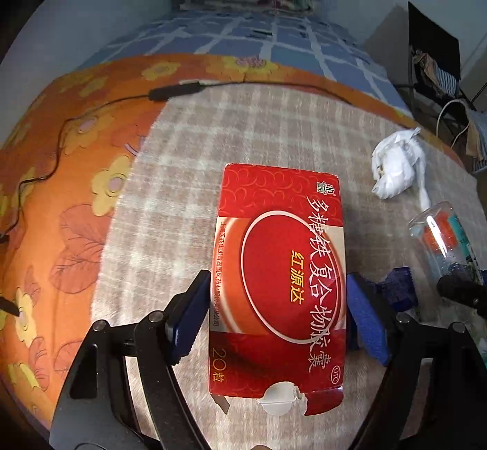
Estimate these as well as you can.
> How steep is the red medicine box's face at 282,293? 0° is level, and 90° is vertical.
6 deg
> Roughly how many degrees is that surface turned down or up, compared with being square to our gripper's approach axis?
Up by 36 deg
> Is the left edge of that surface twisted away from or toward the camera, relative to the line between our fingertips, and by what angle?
Toward by 9 deg
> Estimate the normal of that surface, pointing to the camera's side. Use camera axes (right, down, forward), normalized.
x=0.02, y=-0.33, z=-0.94
